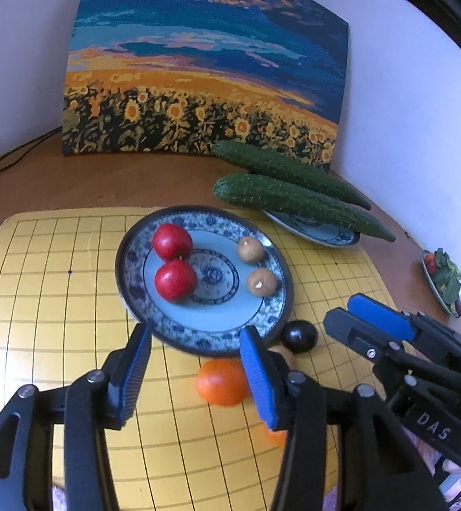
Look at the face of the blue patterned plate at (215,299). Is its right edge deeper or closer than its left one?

deeper

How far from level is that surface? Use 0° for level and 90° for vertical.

2 degrees

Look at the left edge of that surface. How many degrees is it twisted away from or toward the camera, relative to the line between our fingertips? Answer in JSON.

{"direction": "toward", "degrees": 11}

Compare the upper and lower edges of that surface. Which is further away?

upper

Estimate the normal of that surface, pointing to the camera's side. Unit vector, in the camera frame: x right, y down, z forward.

(0.32, -0.63, -0.71)

